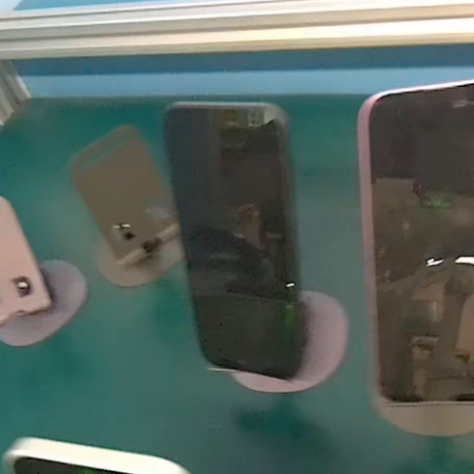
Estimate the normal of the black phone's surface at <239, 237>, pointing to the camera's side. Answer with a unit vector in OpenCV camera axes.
(-0.39, 0.37, -0.84)
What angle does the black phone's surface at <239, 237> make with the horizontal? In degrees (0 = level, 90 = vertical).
70°
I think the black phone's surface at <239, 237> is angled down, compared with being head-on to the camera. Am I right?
yes
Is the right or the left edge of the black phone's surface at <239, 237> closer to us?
the right edge
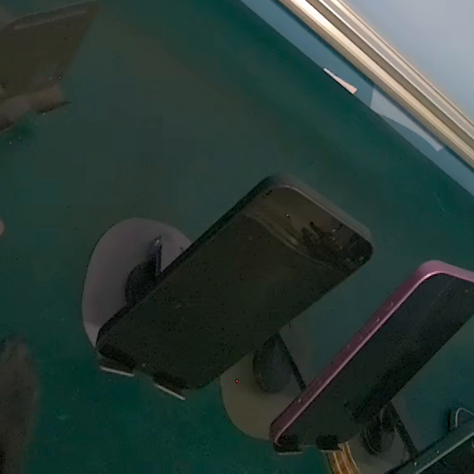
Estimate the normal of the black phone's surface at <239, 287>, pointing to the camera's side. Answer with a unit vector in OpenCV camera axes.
(-0.02, 0.74, -0.67)
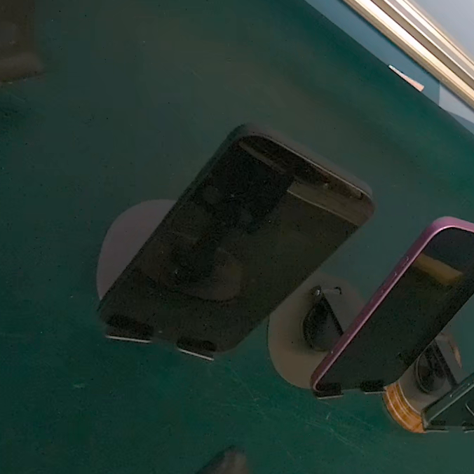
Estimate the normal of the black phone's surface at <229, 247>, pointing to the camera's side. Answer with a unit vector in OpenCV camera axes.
(-0.15, 0.73, -0.67)
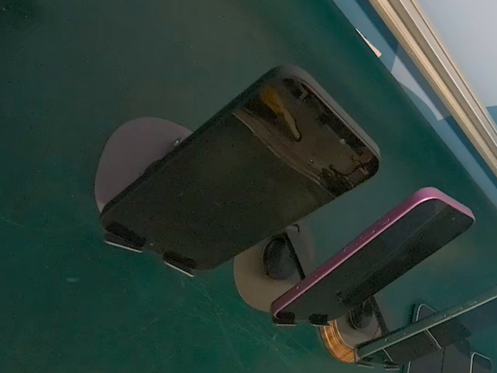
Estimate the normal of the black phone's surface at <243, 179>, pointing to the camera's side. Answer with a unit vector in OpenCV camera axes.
(-0.14, 0.75, -0.65)
